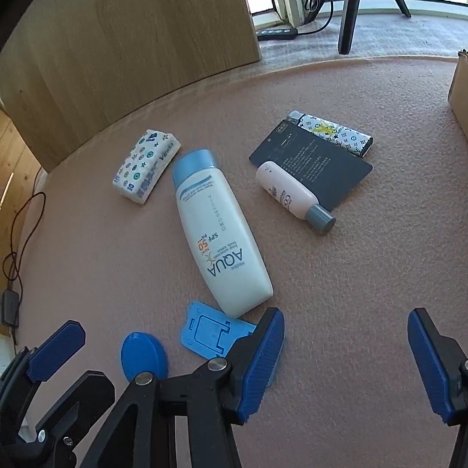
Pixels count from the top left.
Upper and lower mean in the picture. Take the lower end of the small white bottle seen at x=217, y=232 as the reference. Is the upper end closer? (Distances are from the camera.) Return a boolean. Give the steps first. Ends: upper x=189, y=152; lower x=252, y=309
Axis, lower to upper (right, down, forward): (-0.37, -0.80, 0.47)
Result: false
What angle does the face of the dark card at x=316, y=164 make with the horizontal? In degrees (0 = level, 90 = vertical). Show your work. Normal (right, down, forward): (-0.56, -0.21, -0.80)
Up: (-0.42, -0.38, -0.82)
Result: 13°
